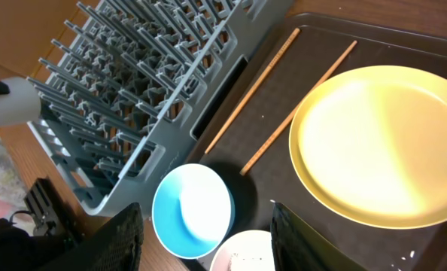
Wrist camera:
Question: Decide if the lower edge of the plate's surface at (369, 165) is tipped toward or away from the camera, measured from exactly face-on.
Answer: Toward.

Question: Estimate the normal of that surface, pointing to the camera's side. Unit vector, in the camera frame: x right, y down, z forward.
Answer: (-0.40, -0.29, -0.87)

